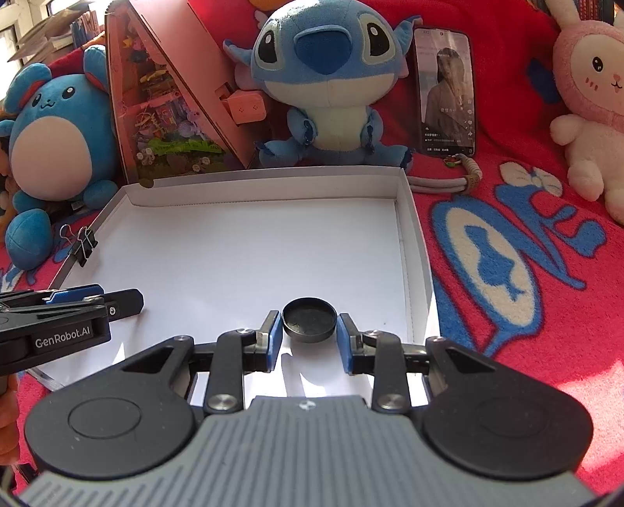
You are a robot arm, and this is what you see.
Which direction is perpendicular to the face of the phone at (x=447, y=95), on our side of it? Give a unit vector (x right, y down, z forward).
x=-0.09, y=0.43, z=-0.90
